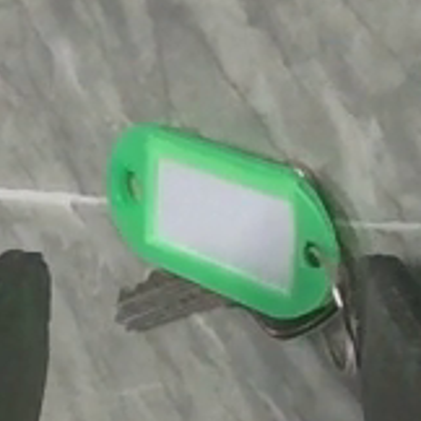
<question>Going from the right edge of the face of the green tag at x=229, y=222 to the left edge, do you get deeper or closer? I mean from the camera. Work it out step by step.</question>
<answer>Normal (right, down, forward): (-0.71, 0.20, -0.67)
Result: deeper</answer>
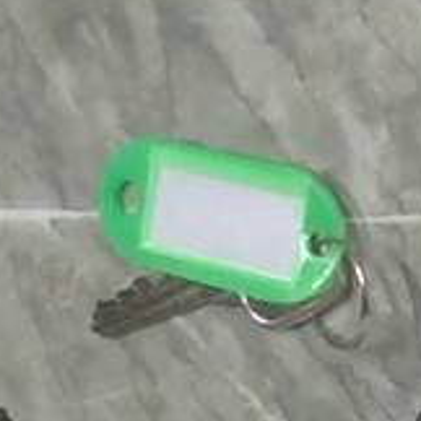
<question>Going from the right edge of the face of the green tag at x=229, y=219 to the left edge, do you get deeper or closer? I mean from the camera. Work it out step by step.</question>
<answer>Normal (right, down, forward): (-0.56, 0.04, -0.82)
Result: deeper</answer>
